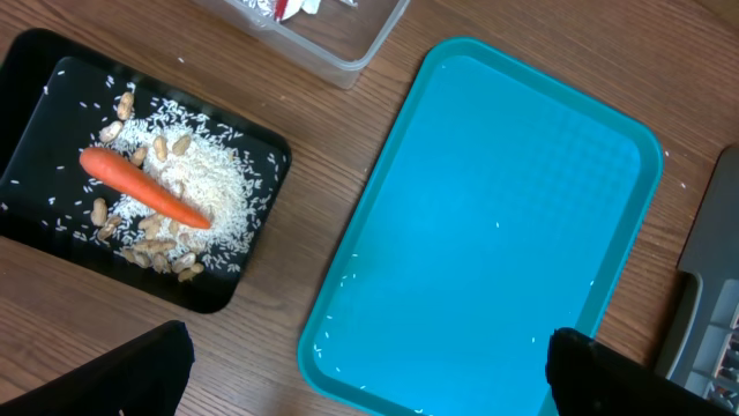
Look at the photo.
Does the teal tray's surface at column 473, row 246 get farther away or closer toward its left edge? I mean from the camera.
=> closer
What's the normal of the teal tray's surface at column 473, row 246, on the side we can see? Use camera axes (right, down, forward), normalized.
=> [0.10, 0.00, -1.00]
